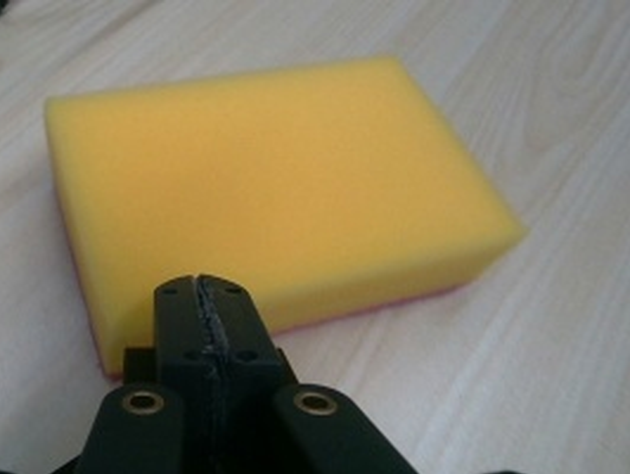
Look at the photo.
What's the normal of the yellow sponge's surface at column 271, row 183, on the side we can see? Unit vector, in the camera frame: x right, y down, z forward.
x=0.33, y=-0.50, z=-0.80
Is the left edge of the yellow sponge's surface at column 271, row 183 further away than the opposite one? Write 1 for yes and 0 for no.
0
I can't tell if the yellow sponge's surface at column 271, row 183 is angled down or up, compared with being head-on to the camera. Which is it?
up
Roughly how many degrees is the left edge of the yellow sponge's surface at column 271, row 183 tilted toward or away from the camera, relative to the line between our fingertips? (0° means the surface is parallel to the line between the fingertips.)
4° toward the camera
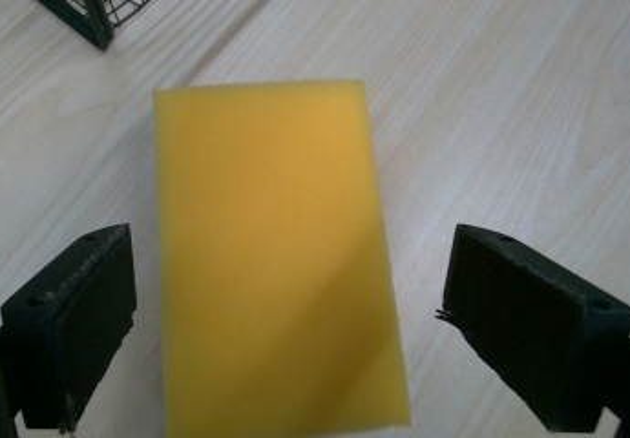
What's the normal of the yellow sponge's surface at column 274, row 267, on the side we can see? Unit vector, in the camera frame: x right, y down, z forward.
x=0.20, y=-0.19, z=-0.96
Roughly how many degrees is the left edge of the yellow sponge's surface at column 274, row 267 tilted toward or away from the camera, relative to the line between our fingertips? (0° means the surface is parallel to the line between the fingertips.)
3° toward the camera
